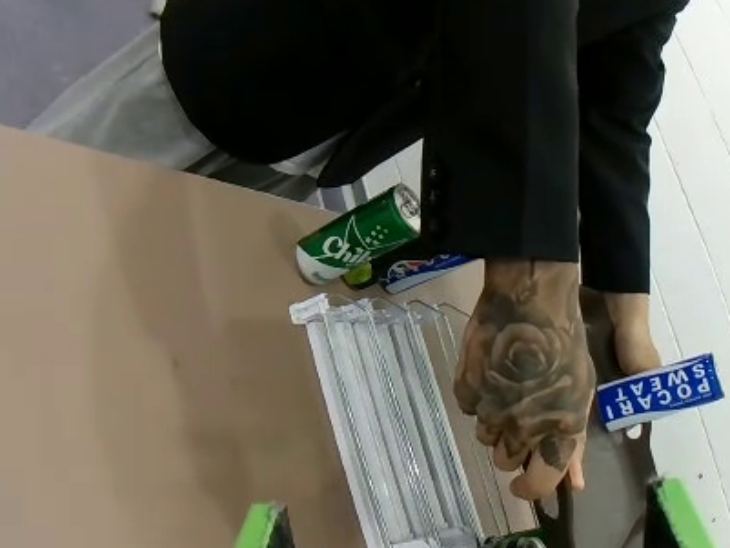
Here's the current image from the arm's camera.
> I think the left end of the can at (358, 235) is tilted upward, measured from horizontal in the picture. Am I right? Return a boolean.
False
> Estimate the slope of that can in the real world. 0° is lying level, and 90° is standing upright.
87 deg.
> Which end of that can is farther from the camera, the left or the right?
Left.
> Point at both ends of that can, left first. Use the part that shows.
(298, 269) and (419, 202)
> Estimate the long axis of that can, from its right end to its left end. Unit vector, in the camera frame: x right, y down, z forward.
(-0.77, 0.39, 0.50)
